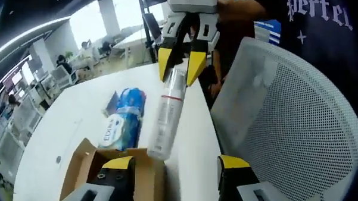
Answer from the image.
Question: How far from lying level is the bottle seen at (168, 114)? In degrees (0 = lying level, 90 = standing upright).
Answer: 38 deg

